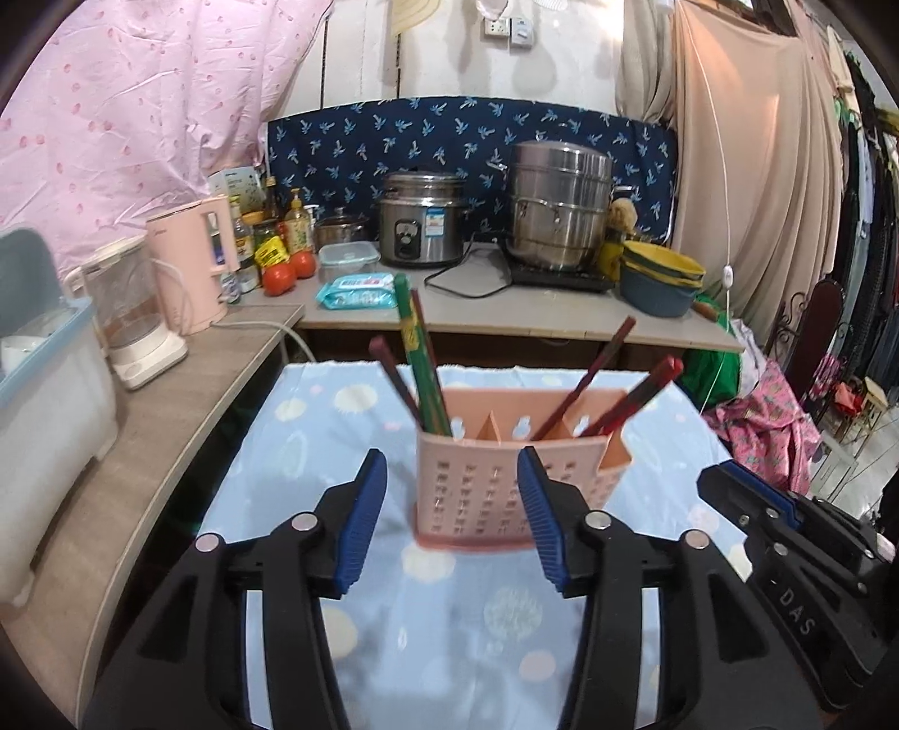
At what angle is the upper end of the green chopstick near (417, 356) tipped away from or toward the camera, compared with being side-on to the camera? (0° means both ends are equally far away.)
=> Toward the camera by 34°
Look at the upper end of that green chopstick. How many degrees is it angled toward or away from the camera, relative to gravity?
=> 0°
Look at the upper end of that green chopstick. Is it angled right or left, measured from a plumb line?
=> Left
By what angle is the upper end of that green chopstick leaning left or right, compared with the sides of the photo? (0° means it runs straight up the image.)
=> Left by 13°
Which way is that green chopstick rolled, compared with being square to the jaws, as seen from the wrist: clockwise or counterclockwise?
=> Counterclockwise
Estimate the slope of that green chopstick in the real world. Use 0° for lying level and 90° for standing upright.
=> 78°
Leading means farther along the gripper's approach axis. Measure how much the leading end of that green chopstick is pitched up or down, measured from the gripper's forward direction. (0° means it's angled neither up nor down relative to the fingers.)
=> Down by 71°
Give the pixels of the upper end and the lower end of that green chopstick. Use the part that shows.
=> (399, 273) and (437, 438)
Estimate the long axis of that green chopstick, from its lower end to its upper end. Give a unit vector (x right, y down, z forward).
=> [-0.15, -0.81, -0.57]
